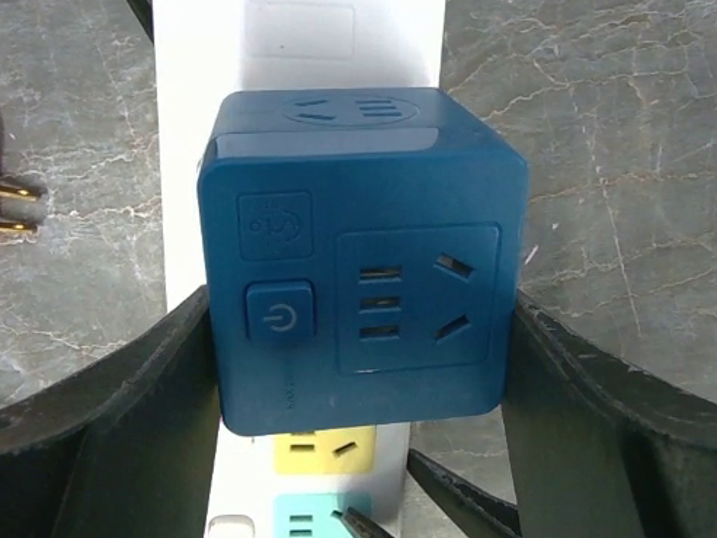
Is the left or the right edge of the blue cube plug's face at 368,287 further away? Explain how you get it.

Normal (right, down, forward): x=0.11, y=0.42, z=-0.90
Result: Right.

